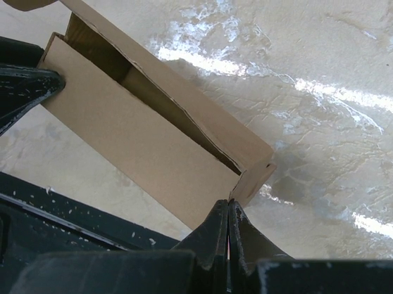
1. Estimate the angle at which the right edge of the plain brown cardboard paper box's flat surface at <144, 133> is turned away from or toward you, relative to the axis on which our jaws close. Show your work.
Normal (right, down, forward): [-0.42, 0.03, -0.91]
Line between the fingertips: [0.99, -0.01, -0.12]
Result: Toward me by 17°
